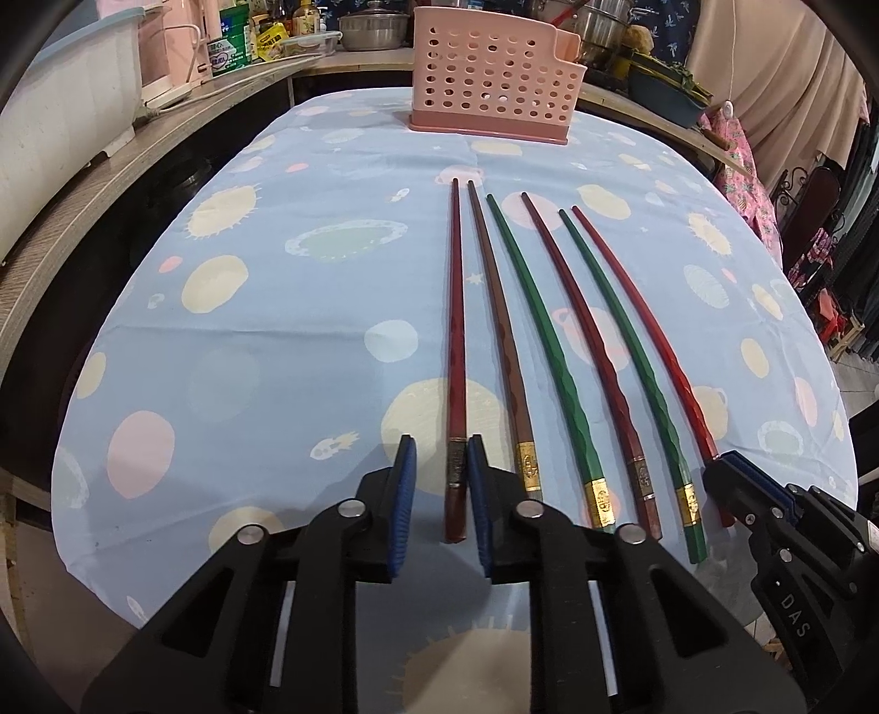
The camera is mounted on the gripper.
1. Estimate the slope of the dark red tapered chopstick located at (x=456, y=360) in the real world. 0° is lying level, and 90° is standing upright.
0 degrees
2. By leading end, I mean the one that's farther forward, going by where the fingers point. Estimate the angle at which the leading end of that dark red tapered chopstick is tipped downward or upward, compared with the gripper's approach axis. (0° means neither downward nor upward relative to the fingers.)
42 degrees up
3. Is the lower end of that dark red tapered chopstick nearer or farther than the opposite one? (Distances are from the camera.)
Nearer
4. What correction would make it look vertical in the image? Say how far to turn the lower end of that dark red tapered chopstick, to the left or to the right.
0 degrees
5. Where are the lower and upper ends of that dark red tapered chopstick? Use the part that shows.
(x=455, y=542) and (x=454, y=178)
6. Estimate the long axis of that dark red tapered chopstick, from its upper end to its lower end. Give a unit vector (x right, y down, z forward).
(-0.02, 0.85, -0.53)
